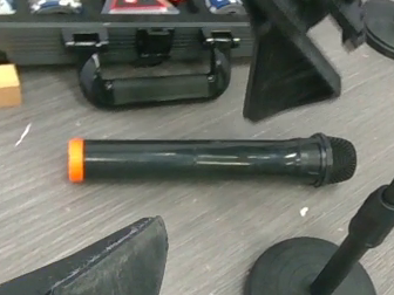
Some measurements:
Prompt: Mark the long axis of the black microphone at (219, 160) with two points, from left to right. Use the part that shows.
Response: (68, 159) and (355, 160)

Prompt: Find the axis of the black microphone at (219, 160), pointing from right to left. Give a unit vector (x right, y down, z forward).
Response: [-0.99, -0.01, -0.13]

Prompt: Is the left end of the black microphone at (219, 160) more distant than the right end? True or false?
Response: false

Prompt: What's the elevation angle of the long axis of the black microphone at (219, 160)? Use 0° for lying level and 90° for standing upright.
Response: 3°

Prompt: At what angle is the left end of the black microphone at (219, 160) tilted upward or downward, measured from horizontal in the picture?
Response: 0°

